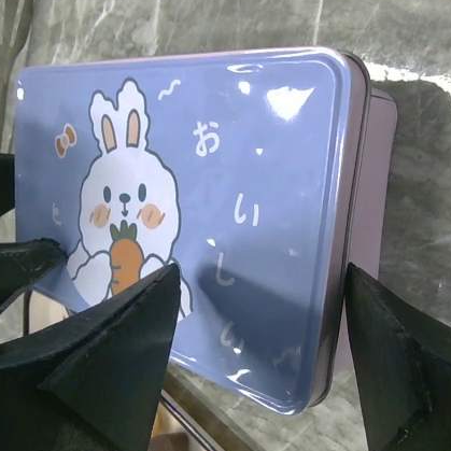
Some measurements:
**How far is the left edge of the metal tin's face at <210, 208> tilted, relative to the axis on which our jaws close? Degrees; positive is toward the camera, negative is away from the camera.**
-34

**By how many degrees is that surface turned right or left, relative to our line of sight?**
left by 44°

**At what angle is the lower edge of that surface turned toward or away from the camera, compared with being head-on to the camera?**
away from the camera by 7°

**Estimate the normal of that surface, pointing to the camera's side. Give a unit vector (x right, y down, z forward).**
(-0.67, 0.11, -0.74)

